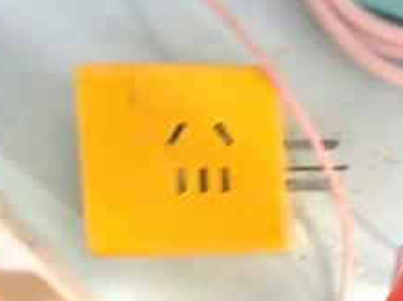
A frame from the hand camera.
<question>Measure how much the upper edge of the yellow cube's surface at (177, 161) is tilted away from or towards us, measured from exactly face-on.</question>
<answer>away by 6 degrees</answer>
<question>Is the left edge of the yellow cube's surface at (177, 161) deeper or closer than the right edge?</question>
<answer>deeper</answer>
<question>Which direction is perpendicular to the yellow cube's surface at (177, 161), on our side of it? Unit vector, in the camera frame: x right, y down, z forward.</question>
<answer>x=-0.14, y=-0.12, z=-0.98</answer>
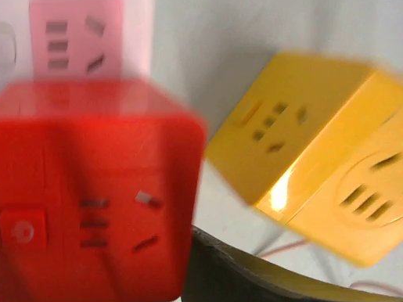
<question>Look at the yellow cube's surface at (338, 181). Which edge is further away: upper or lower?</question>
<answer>lower</answer>
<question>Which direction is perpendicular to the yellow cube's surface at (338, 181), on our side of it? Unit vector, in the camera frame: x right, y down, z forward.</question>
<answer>x=0.29, y=0.35, z=-0.89</answer>
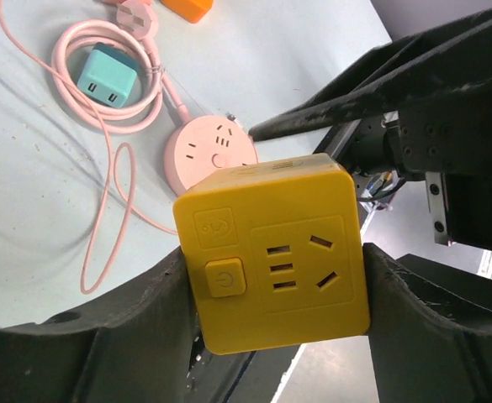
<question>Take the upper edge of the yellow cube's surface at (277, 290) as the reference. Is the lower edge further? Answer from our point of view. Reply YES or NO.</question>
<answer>YES</answer>
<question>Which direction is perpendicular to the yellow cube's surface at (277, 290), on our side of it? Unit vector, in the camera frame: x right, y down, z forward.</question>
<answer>x=-0.08, y=0.18, z=-0.98</answer>
